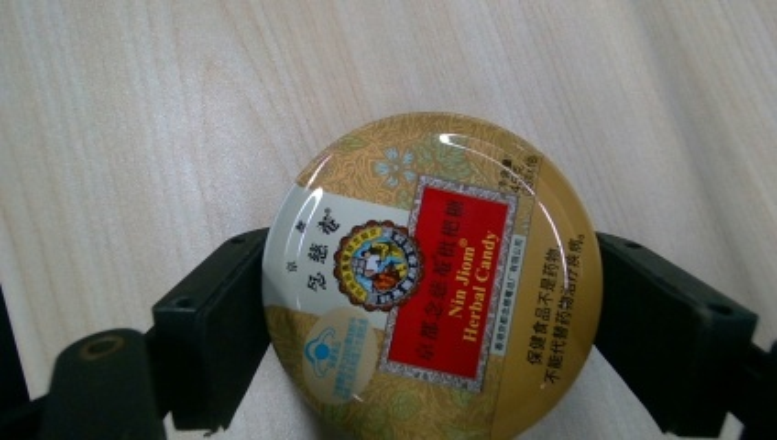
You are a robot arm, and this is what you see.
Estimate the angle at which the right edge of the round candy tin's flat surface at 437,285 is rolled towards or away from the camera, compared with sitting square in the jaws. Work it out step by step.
Normal (right, down, forward): x=0.01, y=-0.10, z=-1.00
Line between the fingertips: x=1.00, y=0.01, z=0.01
Result: 0 degrees.
